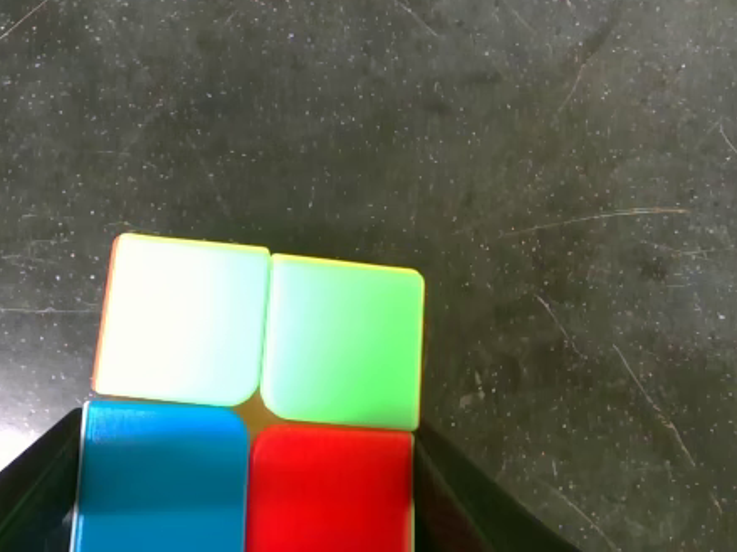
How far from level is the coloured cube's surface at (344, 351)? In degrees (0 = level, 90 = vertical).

2°

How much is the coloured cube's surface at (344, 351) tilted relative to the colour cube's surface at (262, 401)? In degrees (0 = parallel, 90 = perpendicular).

2°

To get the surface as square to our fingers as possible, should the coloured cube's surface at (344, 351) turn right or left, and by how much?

Turn it left by 7°

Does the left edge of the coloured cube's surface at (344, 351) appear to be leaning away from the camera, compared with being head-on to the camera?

No

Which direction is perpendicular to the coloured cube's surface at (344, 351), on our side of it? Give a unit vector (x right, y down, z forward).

[0.30, -0.17, -0.94]

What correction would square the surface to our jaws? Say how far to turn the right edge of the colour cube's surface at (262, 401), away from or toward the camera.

Turn it toward the camera by 4°

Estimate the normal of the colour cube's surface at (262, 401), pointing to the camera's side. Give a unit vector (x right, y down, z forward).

[0.27, -0.16, -0.95]

